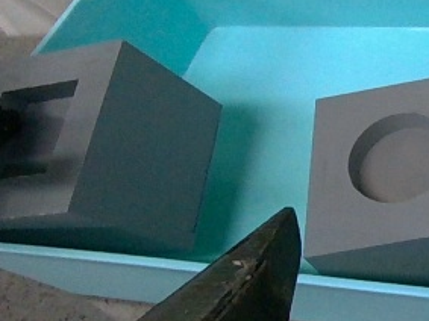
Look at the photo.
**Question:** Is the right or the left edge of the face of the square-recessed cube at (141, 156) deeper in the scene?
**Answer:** the right edge

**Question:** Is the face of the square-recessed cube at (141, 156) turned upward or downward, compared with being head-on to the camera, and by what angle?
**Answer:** 10 degrees upward

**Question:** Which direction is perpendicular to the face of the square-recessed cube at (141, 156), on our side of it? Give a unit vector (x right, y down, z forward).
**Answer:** x=0.75, y=-0.12, z=-0.65

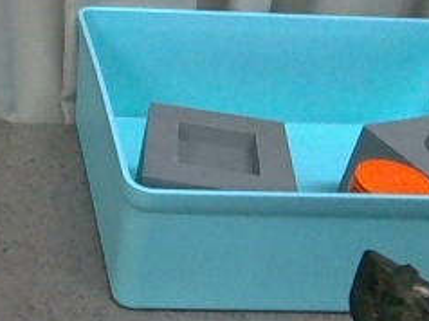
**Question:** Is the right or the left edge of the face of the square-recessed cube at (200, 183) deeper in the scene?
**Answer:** the right edge

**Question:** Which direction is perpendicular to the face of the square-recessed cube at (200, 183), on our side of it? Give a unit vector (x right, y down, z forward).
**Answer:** x=0.23, y=-0.81, z=-0.53

